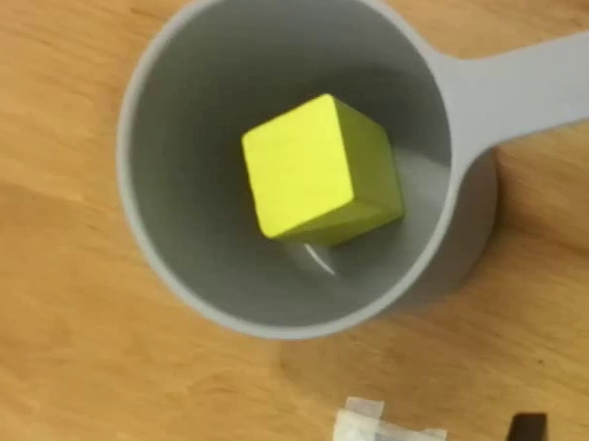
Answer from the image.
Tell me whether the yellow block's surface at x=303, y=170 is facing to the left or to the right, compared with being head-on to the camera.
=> Left
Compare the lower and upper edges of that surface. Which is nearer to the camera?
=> Lower
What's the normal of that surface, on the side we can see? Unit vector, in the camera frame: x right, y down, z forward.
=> [-0.50, -0.07, -0.87]
